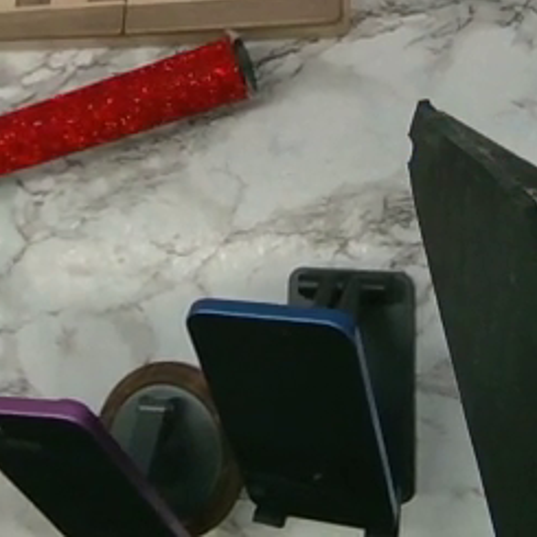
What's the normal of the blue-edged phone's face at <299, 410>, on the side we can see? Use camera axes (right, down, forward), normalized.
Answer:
(-0.23, 0.74, -0.63)
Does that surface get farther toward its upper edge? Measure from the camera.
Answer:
nope
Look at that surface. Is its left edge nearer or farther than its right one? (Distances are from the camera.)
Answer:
farther
